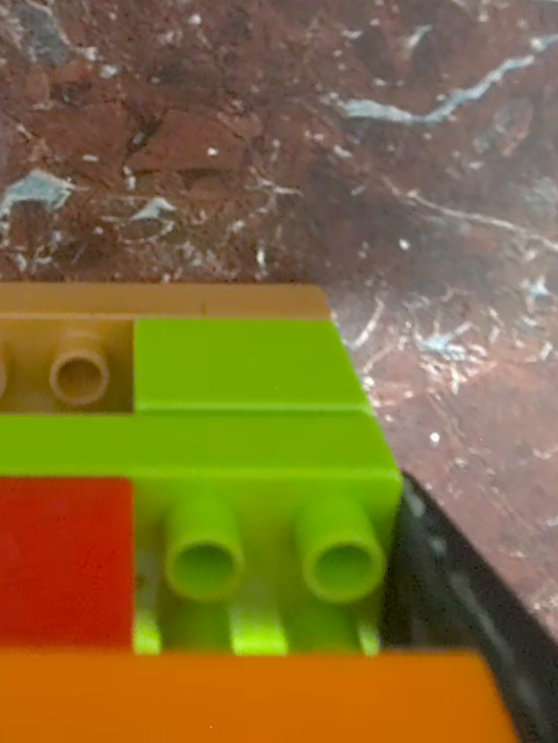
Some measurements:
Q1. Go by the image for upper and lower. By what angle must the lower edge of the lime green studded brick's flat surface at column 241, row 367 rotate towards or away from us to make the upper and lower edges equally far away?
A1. turn it away from us by 53°

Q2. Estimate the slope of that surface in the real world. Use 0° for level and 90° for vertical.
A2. 90°

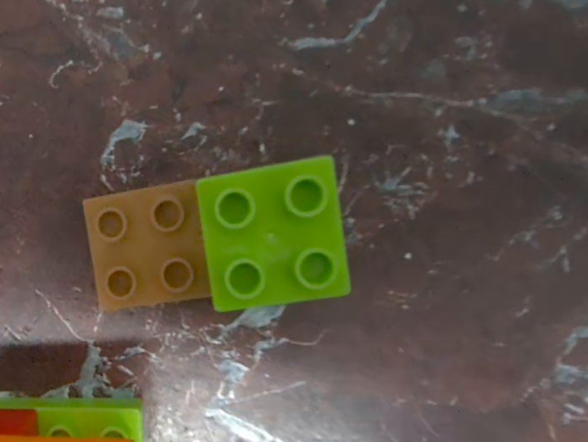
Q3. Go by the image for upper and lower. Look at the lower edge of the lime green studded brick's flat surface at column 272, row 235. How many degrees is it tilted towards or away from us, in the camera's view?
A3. away by 3°

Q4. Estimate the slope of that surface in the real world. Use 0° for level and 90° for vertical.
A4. 2°

